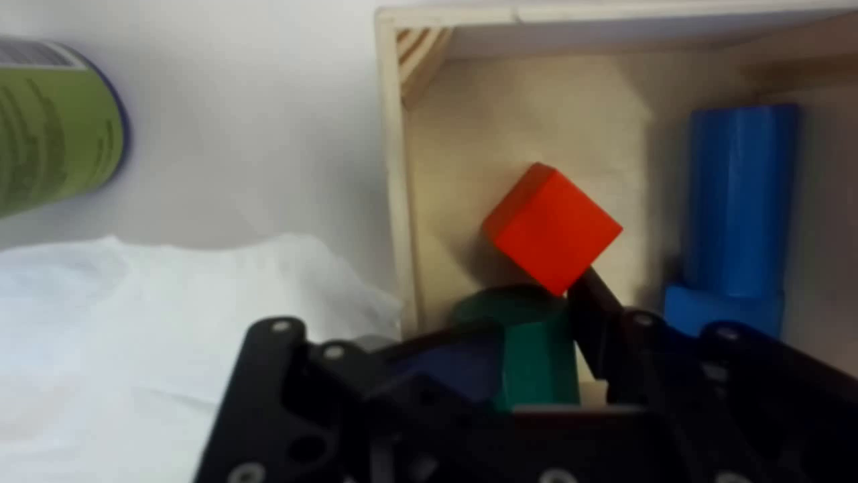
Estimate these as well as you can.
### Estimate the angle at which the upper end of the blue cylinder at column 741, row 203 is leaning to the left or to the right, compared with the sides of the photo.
3 deg right

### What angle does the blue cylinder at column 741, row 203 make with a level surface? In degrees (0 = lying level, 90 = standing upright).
2 deg

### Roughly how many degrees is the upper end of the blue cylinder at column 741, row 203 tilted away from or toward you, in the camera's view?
10 deg toward

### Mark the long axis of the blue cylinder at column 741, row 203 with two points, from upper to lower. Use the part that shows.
column 746, row 106 and column 736, row 296

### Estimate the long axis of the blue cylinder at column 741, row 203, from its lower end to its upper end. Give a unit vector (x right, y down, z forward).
x=-0.09, y=-0.97, z=-0.22

